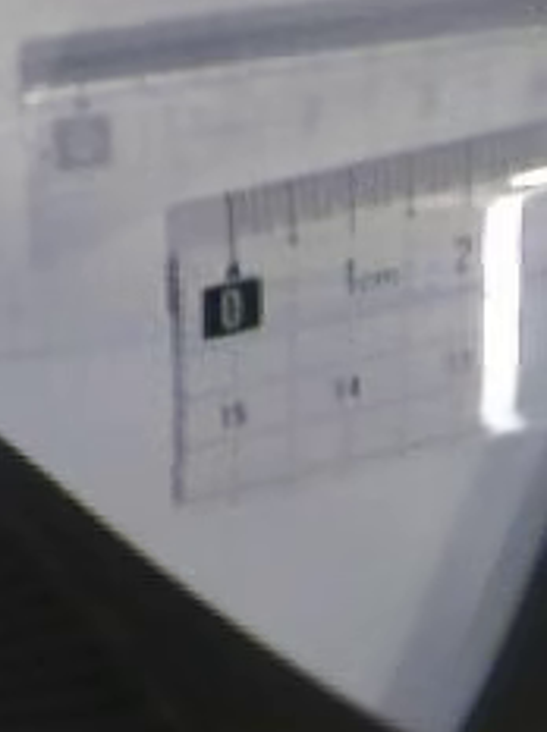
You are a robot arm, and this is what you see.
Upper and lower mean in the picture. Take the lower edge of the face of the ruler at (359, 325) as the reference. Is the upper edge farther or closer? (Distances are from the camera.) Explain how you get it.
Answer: Normal (right, down, forward): [0.50, 0.48, -0.72]
Result: closer
